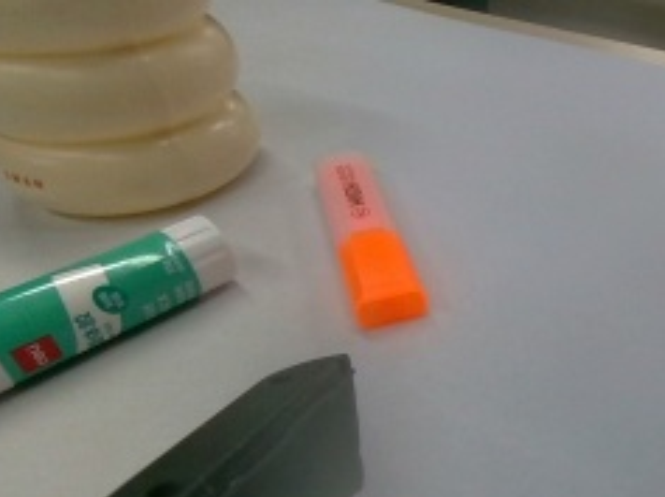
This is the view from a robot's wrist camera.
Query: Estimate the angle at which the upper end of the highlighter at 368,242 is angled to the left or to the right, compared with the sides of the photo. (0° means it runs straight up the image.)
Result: Left by 21°.
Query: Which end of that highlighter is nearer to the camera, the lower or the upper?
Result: Lower.
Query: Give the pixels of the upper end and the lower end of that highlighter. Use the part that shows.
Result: 334,156 and 399,323
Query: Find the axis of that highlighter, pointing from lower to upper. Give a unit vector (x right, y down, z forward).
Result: x=-0.14, y=-0.50, z=0.85
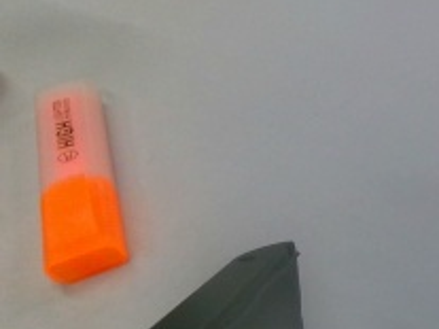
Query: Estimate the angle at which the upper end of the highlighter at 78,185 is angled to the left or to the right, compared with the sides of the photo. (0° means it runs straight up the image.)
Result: Left by 8°.
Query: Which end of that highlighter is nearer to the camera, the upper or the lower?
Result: Lower.
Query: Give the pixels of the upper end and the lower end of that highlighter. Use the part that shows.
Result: 64,84 and 92,281
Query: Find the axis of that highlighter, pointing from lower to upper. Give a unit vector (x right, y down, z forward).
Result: x=-0.20, y=-0.60, z=0.77
